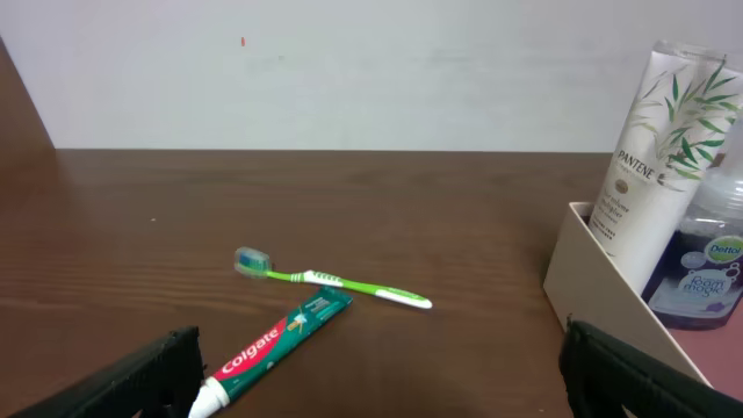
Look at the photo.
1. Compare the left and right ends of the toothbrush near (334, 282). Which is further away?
The left end.
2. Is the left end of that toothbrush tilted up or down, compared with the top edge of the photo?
Up.
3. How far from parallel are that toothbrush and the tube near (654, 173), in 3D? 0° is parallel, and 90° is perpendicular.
89°.
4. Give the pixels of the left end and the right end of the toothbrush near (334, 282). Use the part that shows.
(233, 263) and (432, 301)
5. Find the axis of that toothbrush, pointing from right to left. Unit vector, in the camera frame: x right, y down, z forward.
(-0.97, -0.14, 0.21)
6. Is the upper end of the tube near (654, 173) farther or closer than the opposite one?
Closer.
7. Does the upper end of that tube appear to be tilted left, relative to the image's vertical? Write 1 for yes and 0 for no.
0
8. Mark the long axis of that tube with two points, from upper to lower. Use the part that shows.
(709, 43) and (608, 283)
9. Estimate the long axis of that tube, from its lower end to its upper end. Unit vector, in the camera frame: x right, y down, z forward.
(0.06, -0.90, -0.44)
